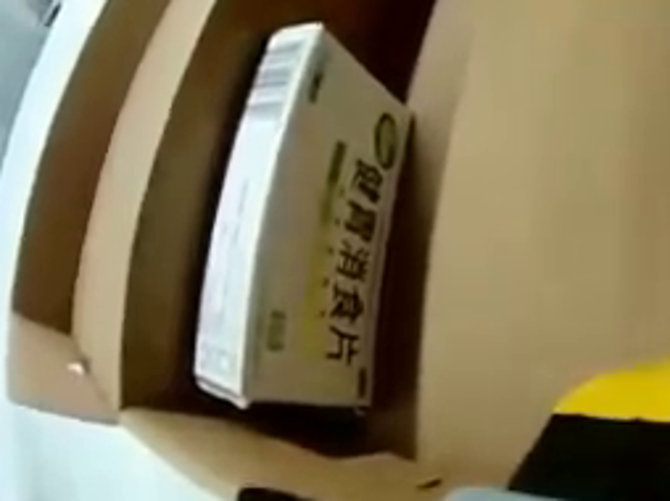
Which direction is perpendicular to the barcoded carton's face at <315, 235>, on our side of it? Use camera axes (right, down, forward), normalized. (0.74, 0.05, -0.67)
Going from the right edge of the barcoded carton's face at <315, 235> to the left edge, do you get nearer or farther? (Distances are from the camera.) nearer
